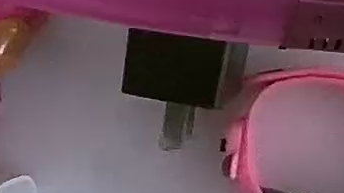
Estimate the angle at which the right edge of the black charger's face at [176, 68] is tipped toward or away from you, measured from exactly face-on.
14° toward
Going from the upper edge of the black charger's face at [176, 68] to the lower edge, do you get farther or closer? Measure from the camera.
farther
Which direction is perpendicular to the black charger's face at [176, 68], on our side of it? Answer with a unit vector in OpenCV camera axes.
[-0.25, 0.22, -0.94]
